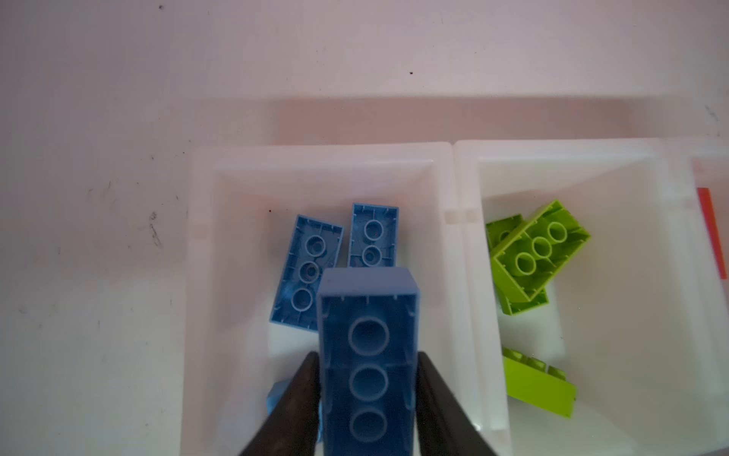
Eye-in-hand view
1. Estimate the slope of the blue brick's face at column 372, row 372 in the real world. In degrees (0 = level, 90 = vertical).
13 degrees.
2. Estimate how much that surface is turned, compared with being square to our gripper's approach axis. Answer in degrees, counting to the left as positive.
-1
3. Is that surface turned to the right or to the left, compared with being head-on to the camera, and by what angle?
To the right by 3 degrees.
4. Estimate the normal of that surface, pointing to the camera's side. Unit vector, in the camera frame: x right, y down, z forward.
x=0.02, y=0.07, z=-1.00
